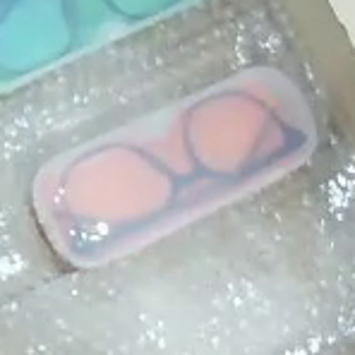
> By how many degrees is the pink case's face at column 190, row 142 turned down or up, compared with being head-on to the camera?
7 degrees up.
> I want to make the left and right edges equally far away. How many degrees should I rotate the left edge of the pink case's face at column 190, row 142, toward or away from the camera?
Turn it 18 degrees away from the camera.
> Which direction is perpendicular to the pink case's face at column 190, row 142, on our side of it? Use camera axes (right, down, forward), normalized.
[0.30, -0.07, -0.95]
